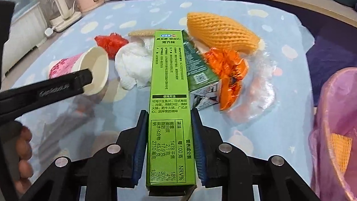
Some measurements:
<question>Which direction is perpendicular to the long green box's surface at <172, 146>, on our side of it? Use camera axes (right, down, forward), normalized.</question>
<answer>(0.07, -0.52, -0.85)</answer>
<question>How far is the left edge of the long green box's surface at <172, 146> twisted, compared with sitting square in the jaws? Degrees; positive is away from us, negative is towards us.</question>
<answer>-2</answer>
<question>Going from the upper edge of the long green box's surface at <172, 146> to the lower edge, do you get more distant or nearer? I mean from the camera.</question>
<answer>nearer</answer>
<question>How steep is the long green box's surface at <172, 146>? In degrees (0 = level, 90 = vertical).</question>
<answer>13 degrees</answer>
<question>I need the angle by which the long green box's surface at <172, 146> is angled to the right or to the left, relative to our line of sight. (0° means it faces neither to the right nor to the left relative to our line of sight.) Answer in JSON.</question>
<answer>{"direction": "right", "degrees": 3}</answer>
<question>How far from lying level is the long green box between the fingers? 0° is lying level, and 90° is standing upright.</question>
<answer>3 degrees</answer>
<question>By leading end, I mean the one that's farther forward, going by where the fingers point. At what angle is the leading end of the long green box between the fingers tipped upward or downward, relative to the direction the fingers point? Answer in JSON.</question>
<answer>{"direction": "up", "degrees": 32}</answer>
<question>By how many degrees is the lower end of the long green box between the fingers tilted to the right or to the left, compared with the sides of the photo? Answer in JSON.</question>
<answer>{"direction": "right", "degrees": 1}</answer>
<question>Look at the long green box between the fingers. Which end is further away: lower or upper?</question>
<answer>the upper end</answer>
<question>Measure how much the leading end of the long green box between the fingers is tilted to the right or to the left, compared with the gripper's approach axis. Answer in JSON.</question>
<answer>{"direction": "left", "degrees": 1}</answer>
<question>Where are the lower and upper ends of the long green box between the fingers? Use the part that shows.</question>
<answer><170, 195> and <168, 30></answer>
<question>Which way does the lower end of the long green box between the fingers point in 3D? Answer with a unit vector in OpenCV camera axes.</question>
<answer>(0.04, 0.83, -0.55)</answer>
